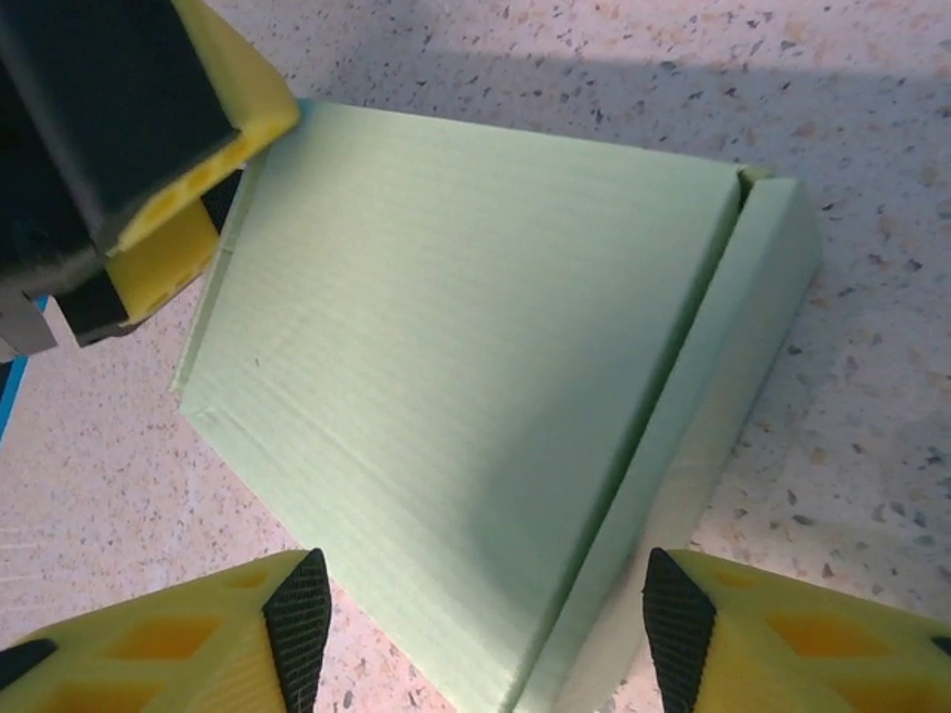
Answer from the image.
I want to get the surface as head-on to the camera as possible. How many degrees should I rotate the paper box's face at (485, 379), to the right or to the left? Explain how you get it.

Normal (right, down, forward): x=-0.62, y=-0.16, z=-0.77
Result: Turn it 37 degrees right.

